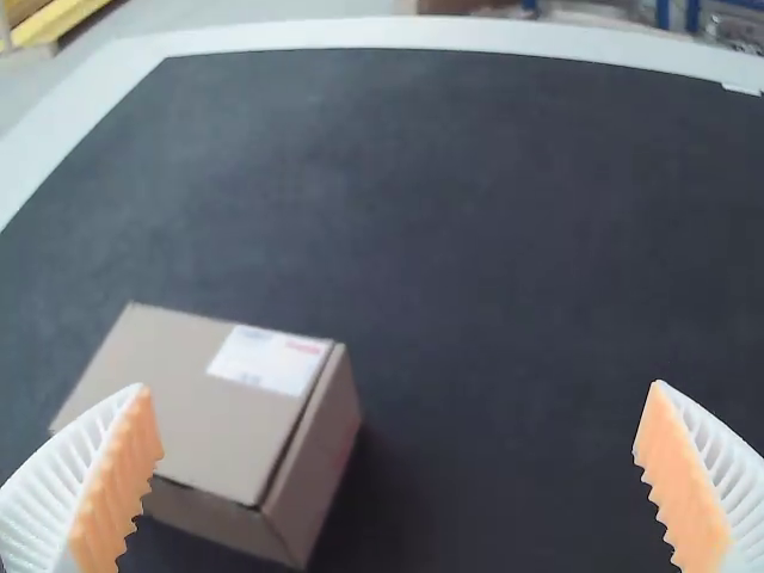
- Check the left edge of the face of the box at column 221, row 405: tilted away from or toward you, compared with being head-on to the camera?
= away
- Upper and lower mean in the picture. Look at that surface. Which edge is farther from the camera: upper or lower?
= upper
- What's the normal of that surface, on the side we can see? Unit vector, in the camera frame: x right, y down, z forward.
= x=-0.12, y=-0.70, z=-0.70
